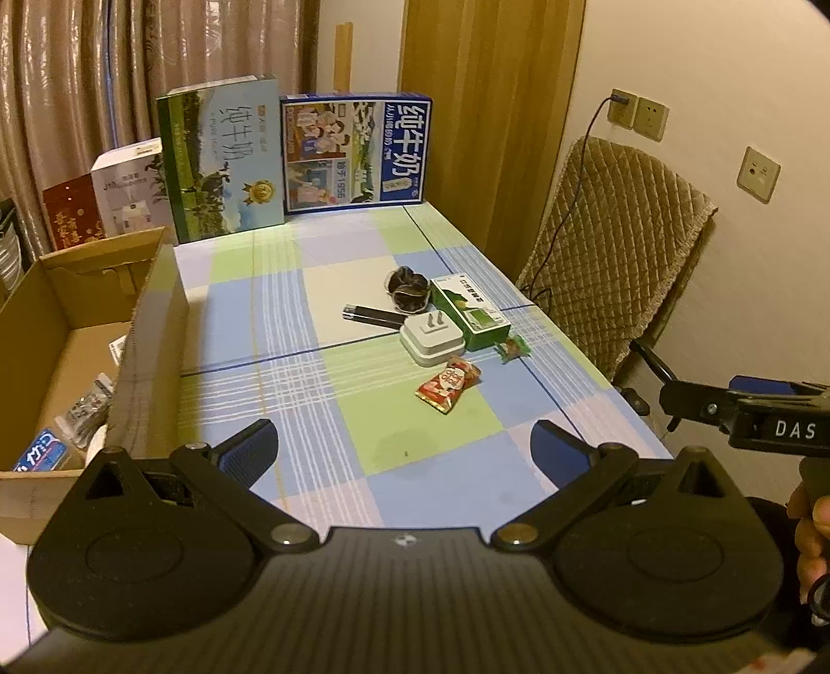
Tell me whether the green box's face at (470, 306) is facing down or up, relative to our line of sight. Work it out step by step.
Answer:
Normal (right, down, forward): [0.10, -0.72, -0.69]
Result: up
